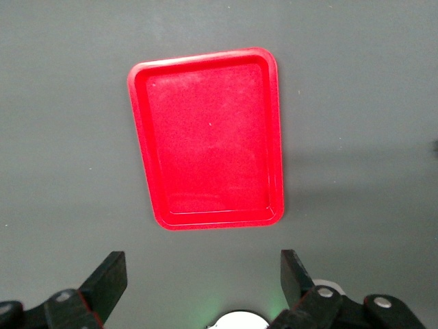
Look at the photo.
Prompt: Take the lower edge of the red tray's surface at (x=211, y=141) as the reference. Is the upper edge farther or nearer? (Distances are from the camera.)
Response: Nearer

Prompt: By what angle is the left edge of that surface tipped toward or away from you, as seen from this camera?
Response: Away by 7°

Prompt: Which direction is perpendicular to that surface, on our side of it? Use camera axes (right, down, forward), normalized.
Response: (-0.10, 0.29, -0.95)

